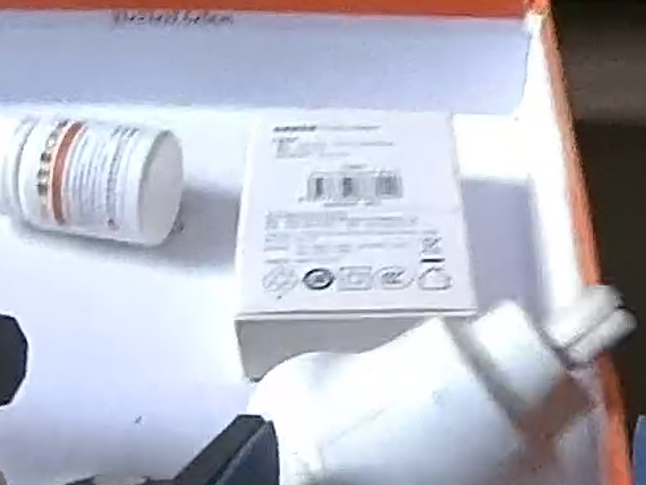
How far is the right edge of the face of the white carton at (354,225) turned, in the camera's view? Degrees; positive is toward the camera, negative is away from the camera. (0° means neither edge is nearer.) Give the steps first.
Normal (right, down, forward): x=-0.04, y=-0.69, z=-0.72
Result: 1

